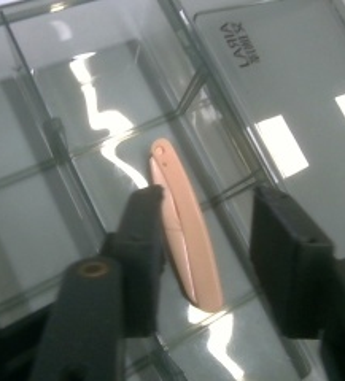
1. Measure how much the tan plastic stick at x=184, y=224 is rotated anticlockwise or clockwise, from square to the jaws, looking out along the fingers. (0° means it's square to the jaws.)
17 degrees anticlockwise
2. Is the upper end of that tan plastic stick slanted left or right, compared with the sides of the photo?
left
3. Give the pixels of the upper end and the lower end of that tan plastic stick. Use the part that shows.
x=161, y=138 and x=209, y=313
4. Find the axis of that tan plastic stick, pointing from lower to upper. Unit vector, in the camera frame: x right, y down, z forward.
x=-0.26, y=-0.96, z=0.09
